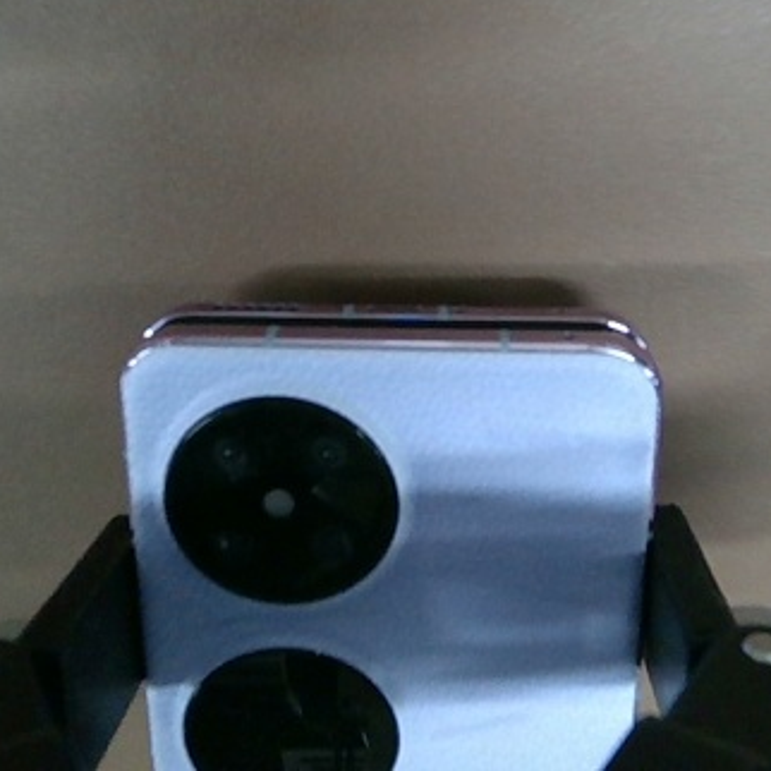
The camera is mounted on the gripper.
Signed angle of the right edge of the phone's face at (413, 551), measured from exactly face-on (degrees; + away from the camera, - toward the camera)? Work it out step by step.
Normal (right, down, forward): [-0.05, 0.40, -0.92]
Result: -1
